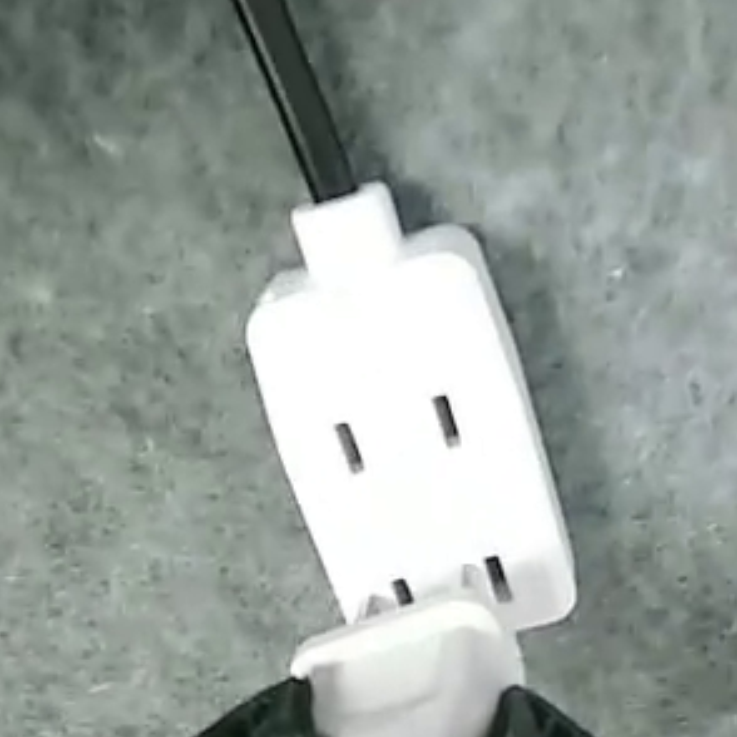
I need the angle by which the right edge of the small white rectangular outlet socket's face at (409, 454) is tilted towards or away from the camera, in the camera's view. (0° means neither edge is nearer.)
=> 3 degrees towards.
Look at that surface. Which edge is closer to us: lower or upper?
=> Upper.
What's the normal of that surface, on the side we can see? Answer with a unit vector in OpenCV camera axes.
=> [-0.08, 0.30, -0.95]
